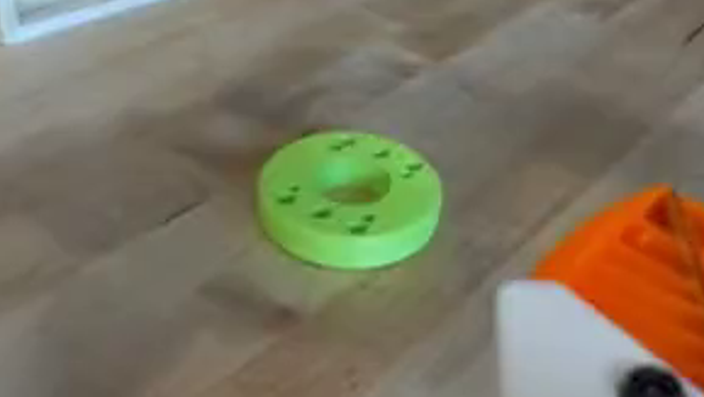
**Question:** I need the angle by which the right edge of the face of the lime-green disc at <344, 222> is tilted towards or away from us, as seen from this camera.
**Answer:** 3° away from us

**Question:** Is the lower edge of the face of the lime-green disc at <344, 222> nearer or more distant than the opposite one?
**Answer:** nearer

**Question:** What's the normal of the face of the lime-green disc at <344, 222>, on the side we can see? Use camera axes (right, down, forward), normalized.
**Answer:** x=0.04, y=-0.79, z=-0.62

